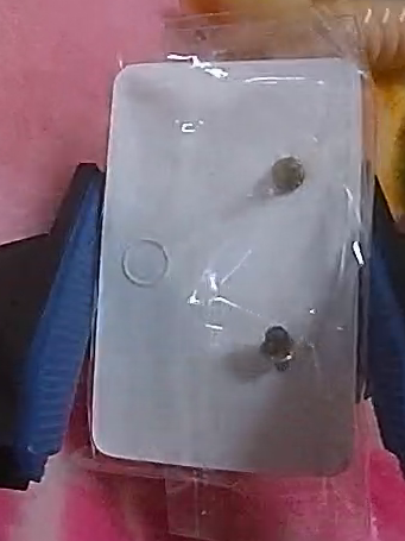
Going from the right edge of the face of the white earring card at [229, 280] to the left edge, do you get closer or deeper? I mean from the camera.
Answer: Deeper.
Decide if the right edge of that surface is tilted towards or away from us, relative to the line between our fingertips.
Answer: Towards us.
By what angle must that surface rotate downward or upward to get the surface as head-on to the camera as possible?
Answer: 0 degrees.
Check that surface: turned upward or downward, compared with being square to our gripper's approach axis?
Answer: Upward.
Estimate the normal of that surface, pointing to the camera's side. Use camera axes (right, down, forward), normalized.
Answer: x=-0.27, y=-0.01, z=-0.96
